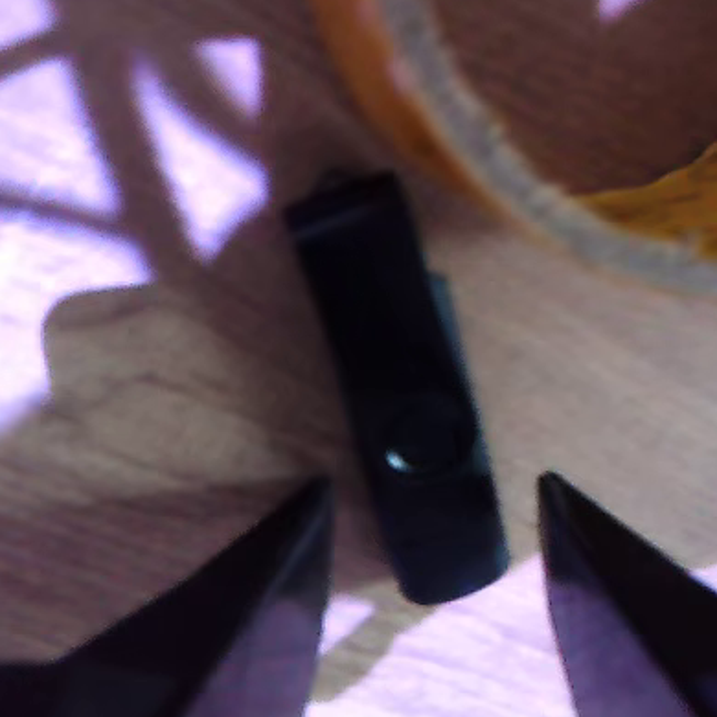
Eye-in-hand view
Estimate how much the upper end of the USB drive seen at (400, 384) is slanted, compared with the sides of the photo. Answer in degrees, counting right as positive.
-16
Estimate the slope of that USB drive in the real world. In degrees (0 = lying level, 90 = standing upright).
0 degrees
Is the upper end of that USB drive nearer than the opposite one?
yes
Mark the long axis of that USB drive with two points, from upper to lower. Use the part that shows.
(342, 178) and (460, 598)
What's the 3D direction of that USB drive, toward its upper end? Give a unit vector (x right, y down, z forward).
[-0.27, -0.91, -0.33]
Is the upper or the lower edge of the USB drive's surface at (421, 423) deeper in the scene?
the lower edge
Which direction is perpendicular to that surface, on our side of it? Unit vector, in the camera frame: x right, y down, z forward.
[0.05, 0.34, -0.94]
